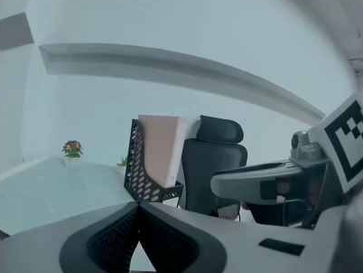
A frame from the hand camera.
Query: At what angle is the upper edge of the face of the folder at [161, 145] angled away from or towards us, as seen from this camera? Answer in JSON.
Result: {"direction": "away", "degrees": 3}
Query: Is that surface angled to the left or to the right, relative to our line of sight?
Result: Left
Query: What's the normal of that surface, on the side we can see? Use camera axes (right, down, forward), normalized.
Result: x=-0.68, y=-0.07, z=-0.73
